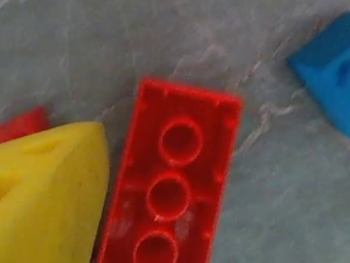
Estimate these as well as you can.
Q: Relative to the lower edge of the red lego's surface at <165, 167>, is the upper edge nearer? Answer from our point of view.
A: yes
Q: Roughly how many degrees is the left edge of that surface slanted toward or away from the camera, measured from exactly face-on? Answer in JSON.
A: {"direction": "toward", "degrees": 6}
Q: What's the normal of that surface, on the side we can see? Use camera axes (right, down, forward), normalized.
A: [0.12, 0.22, -0.97]
